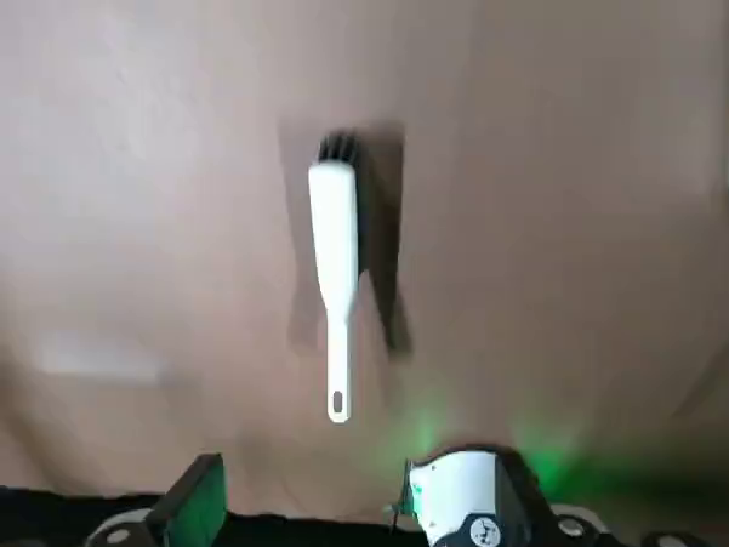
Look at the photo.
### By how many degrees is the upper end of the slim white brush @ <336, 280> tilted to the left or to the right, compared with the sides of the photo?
to the left by 2 deg

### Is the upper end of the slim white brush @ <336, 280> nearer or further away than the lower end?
nearer

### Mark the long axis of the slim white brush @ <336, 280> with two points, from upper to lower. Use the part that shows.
<331, 135> and <342, 422>

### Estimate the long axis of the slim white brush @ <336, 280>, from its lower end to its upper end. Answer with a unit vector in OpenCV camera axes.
[0.00, -0.88, -0.47]

